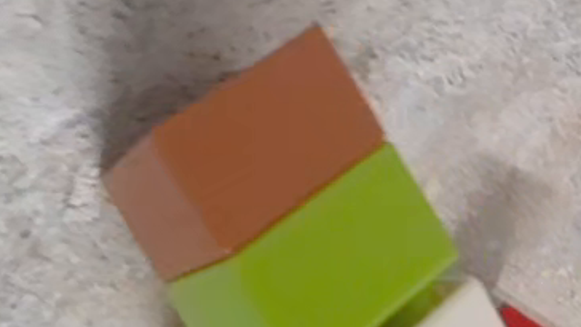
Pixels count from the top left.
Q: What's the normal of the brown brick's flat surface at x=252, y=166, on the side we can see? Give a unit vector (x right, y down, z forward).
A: (0.25, -0.20, -0.95)
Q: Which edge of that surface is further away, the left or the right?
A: The right edge.
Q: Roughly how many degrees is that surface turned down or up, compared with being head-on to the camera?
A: Up by 11 degrees.
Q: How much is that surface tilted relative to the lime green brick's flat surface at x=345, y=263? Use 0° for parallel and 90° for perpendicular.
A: 7 degrees.
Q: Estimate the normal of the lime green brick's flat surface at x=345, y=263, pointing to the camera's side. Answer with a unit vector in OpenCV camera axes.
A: (0.33, -0.10, -0.94)
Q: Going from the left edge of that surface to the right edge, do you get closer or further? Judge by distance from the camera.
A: Further.
